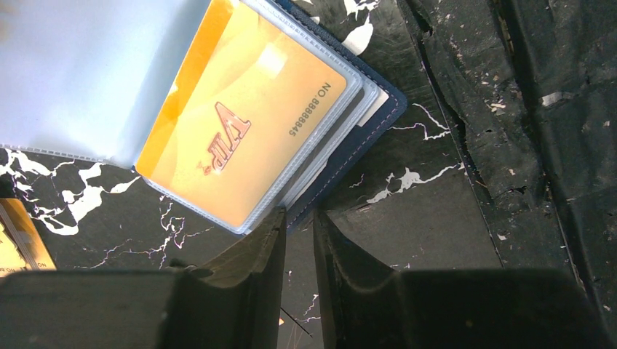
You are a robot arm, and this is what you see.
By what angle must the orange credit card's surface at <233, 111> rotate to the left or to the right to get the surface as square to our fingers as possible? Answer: Turn it right by 5°.
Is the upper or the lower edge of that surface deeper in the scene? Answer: Lower.
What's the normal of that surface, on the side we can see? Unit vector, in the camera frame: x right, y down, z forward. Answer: [-0.06, 0.48, -0.87]
